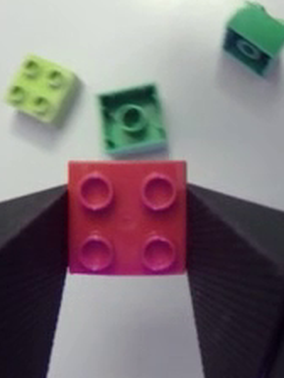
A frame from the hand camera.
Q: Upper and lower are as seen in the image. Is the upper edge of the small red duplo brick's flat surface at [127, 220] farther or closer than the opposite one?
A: closer
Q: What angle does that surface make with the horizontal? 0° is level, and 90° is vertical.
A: 10 degrees
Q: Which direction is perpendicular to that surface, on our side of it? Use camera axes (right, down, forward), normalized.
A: [0.02, 0.07, -1.00]
